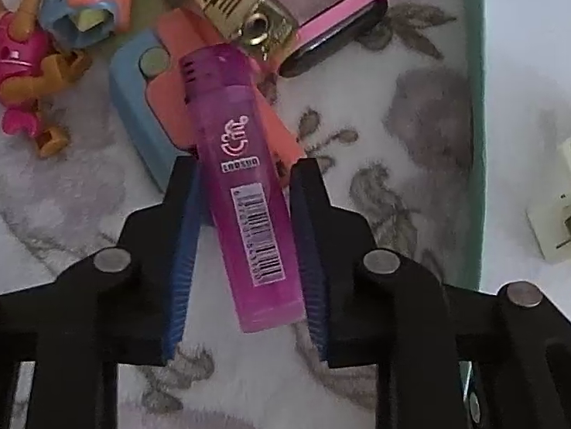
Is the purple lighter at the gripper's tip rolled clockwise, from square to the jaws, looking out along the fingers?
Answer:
No.
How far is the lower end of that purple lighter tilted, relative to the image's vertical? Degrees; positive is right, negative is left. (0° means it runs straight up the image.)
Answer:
15
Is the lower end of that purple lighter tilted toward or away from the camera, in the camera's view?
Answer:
Toward.
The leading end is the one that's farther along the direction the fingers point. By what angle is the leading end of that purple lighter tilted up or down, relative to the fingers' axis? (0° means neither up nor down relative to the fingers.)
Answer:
47° up.
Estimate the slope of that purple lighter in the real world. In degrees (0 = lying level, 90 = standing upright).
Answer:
3°.
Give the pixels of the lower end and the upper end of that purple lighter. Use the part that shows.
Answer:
<280, 325> and <207, 47>
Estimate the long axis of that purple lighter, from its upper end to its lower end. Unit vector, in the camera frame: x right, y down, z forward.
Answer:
(0.27, 0.96, -0.11)
